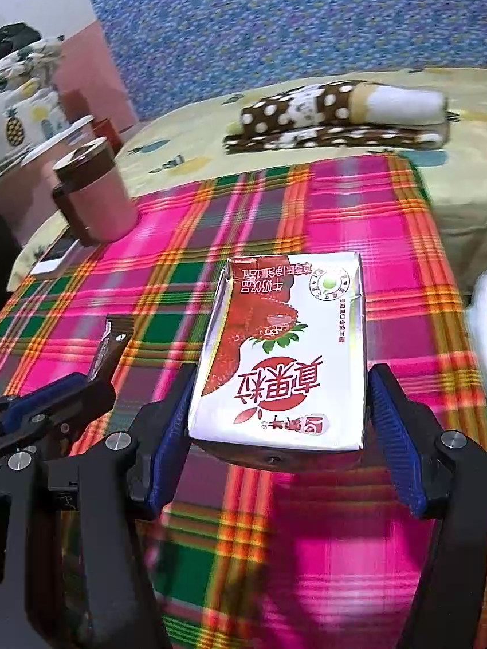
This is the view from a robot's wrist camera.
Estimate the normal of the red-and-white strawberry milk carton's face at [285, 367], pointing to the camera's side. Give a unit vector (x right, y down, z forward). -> x=-0.24, y=-0.54, z=-0.81
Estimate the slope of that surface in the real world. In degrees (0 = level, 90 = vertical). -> 9 degrees
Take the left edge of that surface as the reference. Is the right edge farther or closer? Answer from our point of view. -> closer
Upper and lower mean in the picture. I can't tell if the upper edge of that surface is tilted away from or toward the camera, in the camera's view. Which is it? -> away
